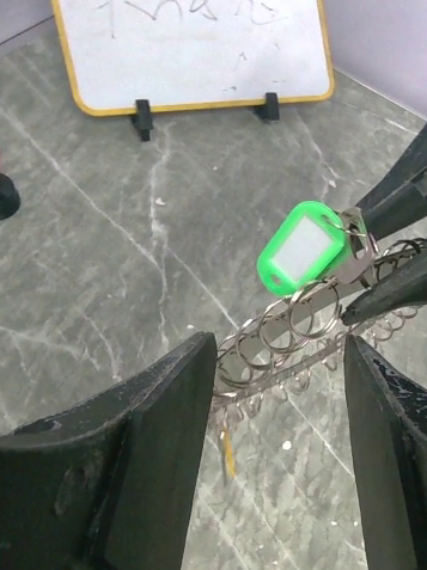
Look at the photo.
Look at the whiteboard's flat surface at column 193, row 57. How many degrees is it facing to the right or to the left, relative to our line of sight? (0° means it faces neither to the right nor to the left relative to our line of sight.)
right by 13°
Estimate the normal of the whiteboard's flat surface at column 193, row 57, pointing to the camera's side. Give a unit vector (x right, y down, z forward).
[0.24, 0.05, -0.97]
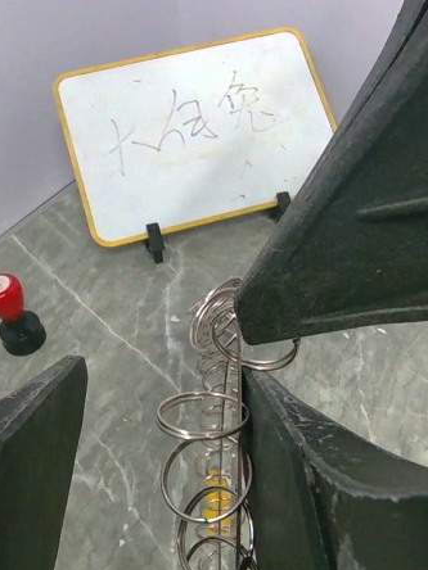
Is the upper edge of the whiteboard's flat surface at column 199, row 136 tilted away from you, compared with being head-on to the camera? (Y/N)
Y
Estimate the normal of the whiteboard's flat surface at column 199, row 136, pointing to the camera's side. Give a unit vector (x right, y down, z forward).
[0.12, -0.24, -0.96]
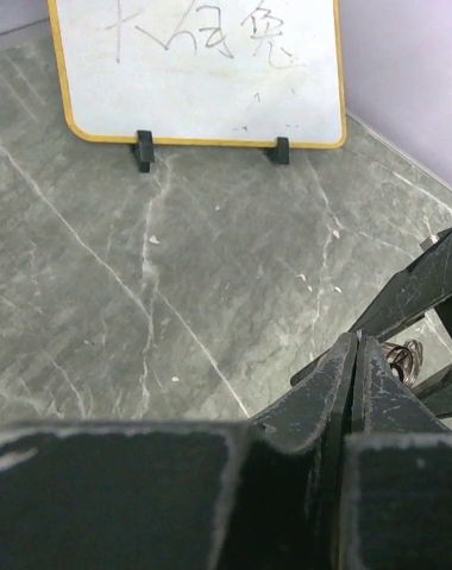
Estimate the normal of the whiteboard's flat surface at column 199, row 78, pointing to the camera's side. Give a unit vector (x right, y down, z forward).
[0.27, 0.07, -0.96]
